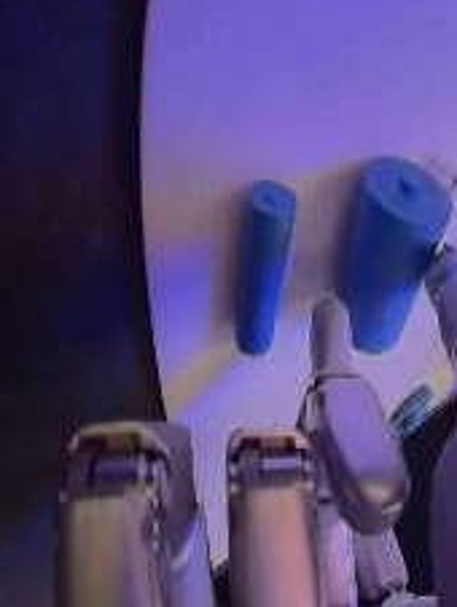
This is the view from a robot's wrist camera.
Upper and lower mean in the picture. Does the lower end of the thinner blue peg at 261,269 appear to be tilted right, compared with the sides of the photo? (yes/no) No
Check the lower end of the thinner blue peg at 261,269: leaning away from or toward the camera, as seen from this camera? Away
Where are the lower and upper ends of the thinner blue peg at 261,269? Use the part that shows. 249,356 and 276,182
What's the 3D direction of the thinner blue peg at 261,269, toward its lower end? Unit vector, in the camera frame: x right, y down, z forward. (-0.06, 0.73, 0.68)
